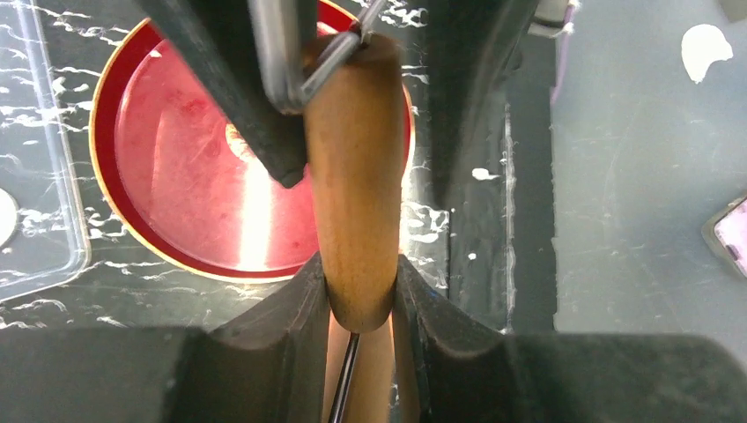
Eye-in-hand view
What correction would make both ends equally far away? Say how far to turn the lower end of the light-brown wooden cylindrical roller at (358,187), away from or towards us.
turn it 40 degrees towards us

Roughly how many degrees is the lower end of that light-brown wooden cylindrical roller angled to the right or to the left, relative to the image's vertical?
1 degree right

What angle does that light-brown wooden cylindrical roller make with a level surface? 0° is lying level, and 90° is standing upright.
47 degrees

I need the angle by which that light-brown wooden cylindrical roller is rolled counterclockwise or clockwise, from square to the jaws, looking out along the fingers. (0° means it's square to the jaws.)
0 degrees

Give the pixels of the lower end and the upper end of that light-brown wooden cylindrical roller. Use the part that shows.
(360,332) and (357,34)

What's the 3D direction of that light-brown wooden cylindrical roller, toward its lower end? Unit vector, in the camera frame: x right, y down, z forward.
[-0.01, 0.79, 0.61]

